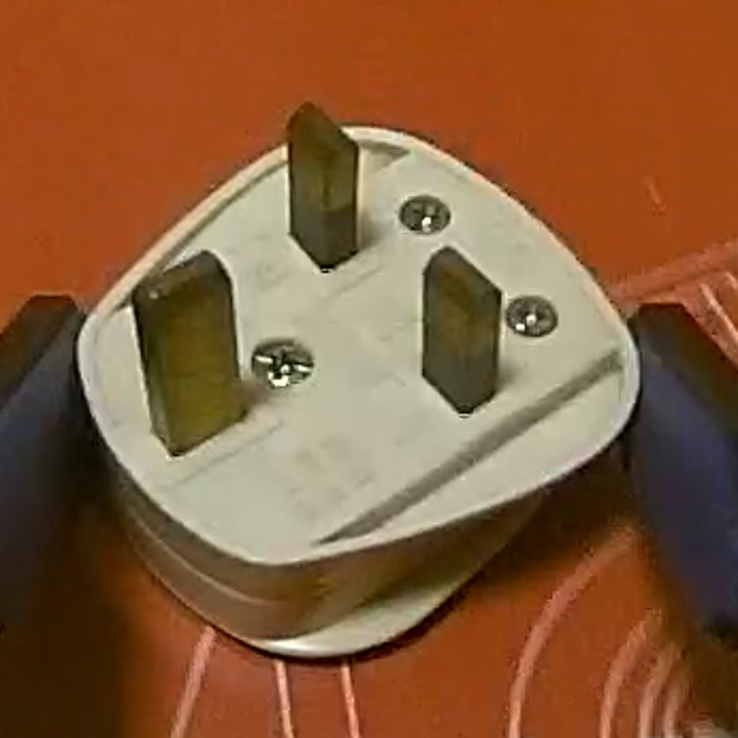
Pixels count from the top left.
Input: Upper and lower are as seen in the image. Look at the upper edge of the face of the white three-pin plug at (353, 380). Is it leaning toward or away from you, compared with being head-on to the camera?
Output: Away from me
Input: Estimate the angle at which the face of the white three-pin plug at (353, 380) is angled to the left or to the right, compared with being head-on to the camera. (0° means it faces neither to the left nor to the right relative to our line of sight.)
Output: To the left by 1 deg
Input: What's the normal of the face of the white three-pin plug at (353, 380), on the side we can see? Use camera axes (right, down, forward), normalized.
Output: [-0.01, -0.56, -0.83]
